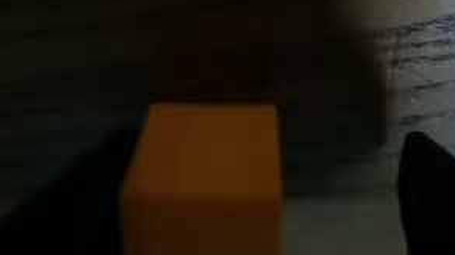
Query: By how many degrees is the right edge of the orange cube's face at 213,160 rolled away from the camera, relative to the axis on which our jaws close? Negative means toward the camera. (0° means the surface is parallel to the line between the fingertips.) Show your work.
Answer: Normal (right, down, forward): (-0.03, -0.80, -0.59)
Line between the fingertips: (0.99, 0.04, -0.12)
Result: 1
